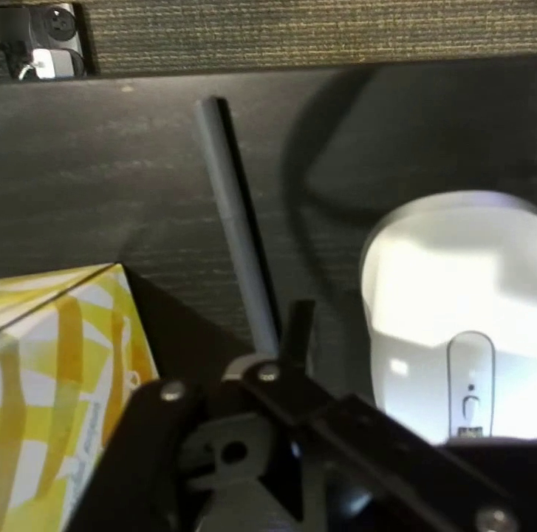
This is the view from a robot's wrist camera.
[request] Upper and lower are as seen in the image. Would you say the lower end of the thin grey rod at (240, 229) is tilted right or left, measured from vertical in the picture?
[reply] right
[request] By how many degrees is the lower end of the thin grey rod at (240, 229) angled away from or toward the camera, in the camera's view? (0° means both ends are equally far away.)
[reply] away from the camera by 11°
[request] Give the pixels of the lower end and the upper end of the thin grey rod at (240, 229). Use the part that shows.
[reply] (272, 354) and (206, 97)
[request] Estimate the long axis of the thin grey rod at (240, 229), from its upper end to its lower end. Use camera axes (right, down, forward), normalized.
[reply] x=0.22, y=0.94, z=0.26
